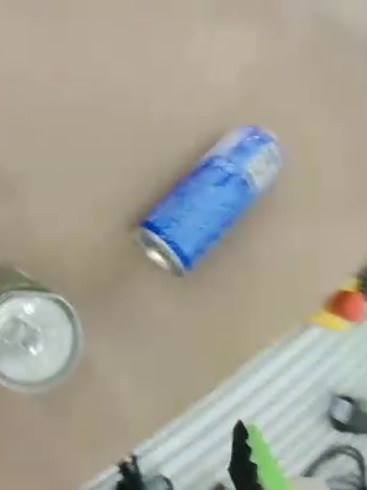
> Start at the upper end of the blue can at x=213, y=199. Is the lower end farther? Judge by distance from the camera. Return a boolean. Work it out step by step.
Ends: lower x=154, y=262; upper x=271, y=134
Axis, upper to lower (right, down, forward): x=-0.65, y=0.70, z=-0.30
Result: False
